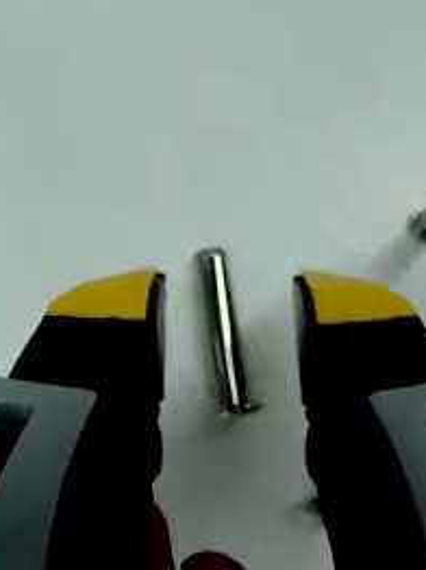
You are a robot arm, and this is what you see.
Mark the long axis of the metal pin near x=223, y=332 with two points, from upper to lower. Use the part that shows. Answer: x=210, y=248 and x=237, y=414
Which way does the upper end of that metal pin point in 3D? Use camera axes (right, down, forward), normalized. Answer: [-0.14, -0.97, 0.22]
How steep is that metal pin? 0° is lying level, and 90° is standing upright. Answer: 1 degree
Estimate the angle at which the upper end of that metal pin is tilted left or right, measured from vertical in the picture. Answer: 9 degrees left
